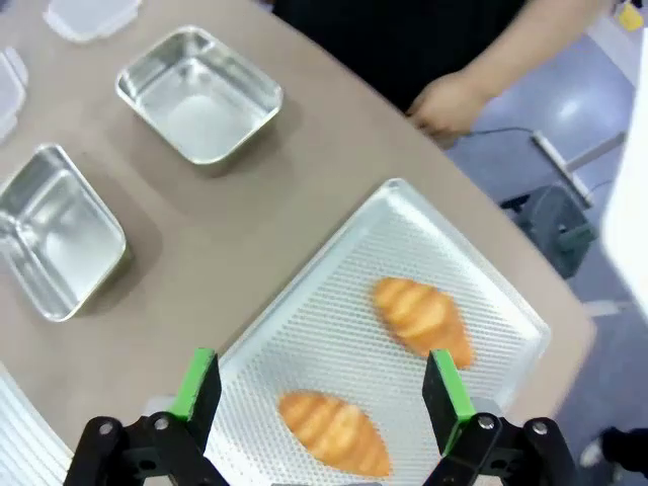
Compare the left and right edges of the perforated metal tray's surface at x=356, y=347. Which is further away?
right
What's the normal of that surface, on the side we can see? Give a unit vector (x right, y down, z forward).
[0.16, -0.21, -0.96]
